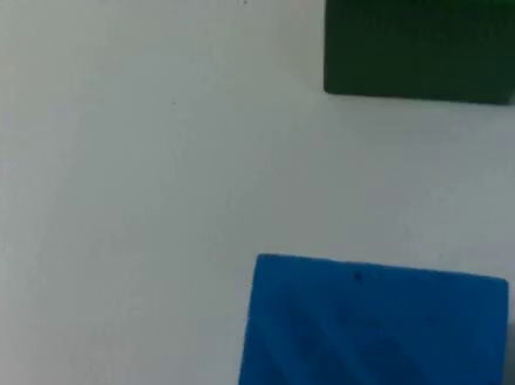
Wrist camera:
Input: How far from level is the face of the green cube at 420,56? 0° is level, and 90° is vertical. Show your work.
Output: Normal (right, down, forward): x=-0.18, y=0.90, z=-0.40
Up: x=-0.09, y=-0.33, z=-0.94
Result: 85 deg
